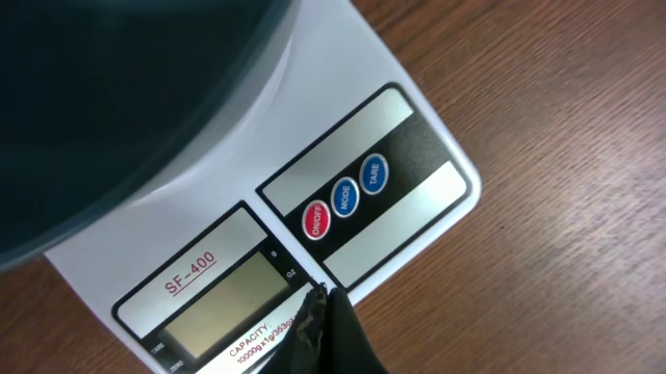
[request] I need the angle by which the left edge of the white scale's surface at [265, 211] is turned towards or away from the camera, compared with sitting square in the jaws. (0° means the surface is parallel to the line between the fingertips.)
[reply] Towards the camera by 4°.
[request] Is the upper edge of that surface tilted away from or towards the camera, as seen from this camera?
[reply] Towards the camera.
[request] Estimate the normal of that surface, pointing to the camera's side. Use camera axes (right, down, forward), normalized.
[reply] [0.08, 0.10, -0.99]
